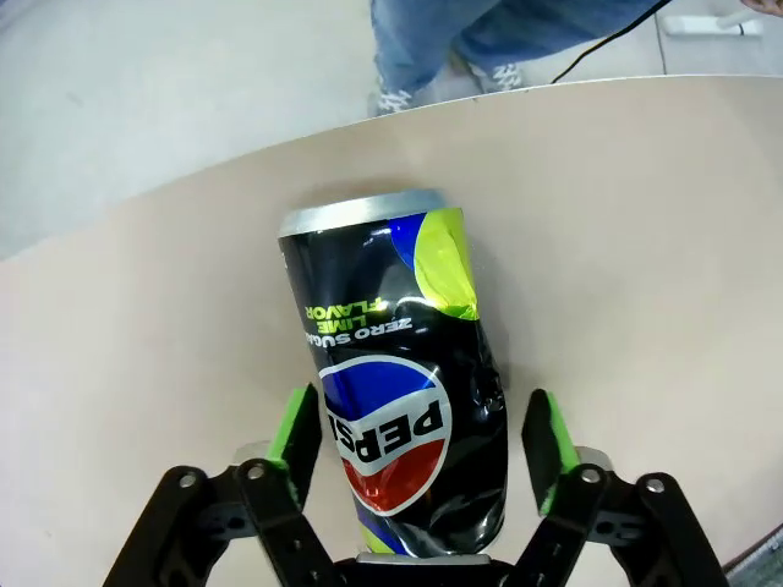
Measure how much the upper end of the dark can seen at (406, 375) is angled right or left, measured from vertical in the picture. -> Left by 13 degrees.
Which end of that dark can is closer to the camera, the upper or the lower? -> Upper.
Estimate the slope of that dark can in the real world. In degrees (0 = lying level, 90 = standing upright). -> 2 degrees.
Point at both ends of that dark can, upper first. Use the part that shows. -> (363, 192) and (450, 558)
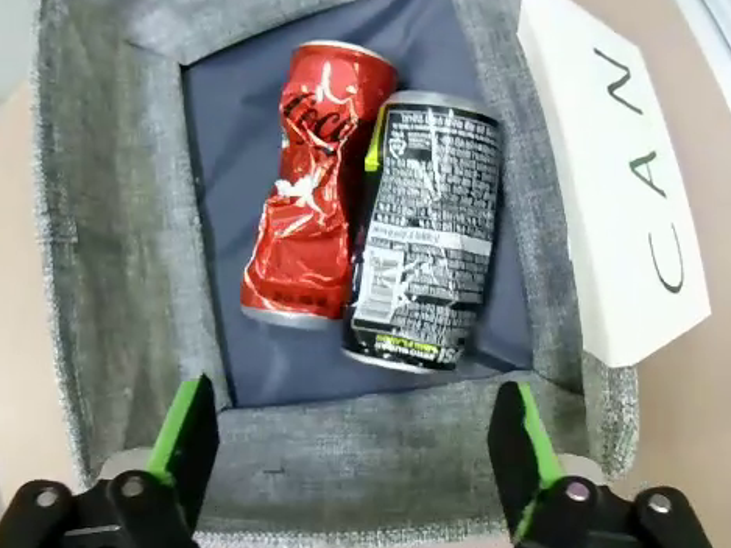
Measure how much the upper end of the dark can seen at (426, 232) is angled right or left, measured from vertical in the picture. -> Right by 5 degrees.
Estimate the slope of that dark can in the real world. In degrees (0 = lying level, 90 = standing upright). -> 0 degrees.
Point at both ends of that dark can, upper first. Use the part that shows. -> (436, 93) and (412, 371)
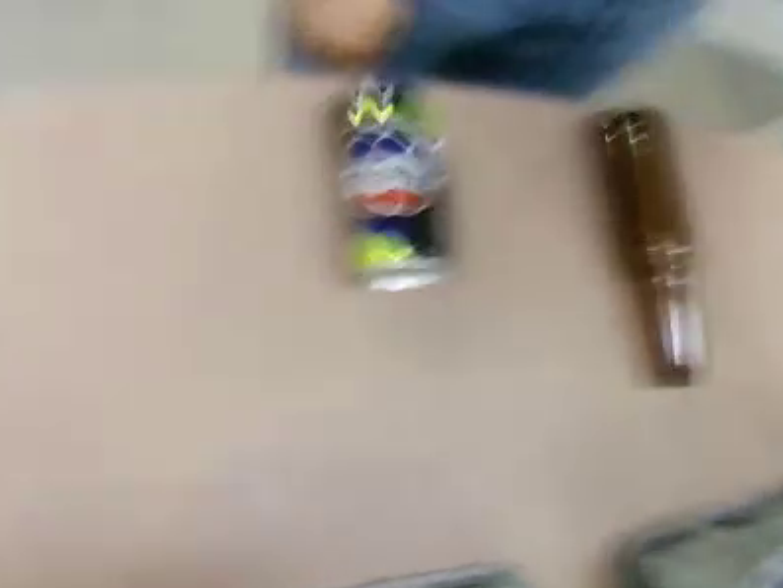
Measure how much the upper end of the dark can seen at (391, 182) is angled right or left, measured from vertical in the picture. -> Left by 8 degrees.
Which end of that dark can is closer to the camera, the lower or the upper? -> Lower.
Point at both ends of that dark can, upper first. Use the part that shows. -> (376, 77) and (406, 288)
